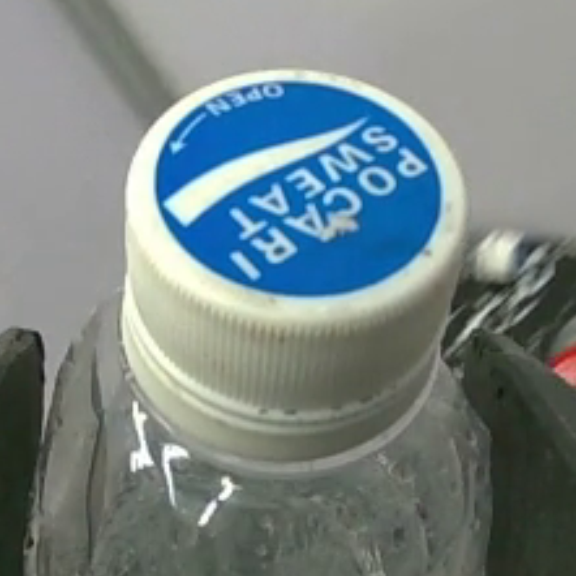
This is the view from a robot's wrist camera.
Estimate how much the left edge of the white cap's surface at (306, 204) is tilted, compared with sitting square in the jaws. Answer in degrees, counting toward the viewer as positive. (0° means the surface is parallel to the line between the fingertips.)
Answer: 1
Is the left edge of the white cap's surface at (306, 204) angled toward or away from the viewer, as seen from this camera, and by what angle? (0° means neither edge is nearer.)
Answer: 3 deg toward
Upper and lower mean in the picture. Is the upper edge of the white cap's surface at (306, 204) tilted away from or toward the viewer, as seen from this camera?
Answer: away
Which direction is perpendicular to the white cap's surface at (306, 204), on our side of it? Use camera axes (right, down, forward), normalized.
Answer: [0.02, -0.63, -0.77]
